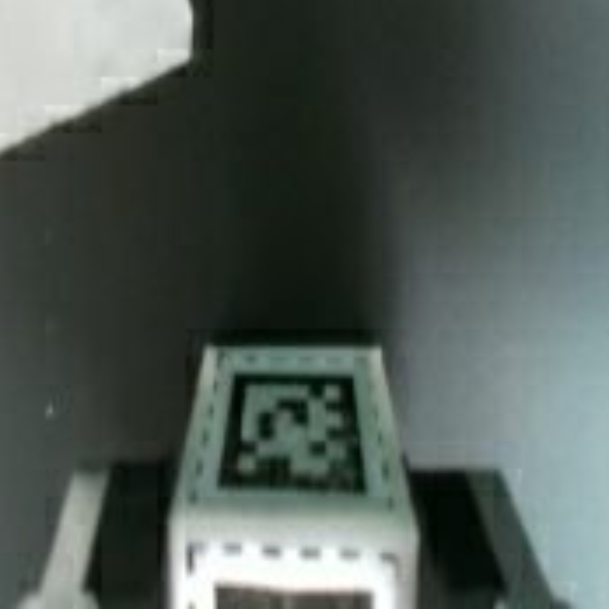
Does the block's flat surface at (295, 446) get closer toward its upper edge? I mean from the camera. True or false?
false
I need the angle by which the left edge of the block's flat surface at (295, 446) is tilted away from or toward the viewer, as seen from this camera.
0°
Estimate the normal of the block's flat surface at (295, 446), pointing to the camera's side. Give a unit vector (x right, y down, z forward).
[0.00, -0.91, -0.42]
